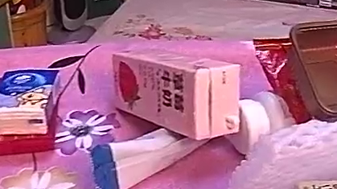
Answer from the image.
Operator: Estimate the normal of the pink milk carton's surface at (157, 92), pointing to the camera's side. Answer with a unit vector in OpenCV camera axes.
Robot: [-0.82, 0.12, -0.56]
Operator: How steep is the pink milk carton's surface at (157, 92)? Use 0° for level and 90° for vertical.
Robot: 78°
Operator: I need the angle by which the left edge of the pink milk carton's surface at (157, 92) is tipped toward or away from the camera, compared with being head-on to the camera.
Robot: away by 57°
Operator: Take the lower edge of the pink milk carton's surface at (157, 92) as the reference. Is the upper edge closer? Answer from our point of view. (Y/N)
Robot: Y
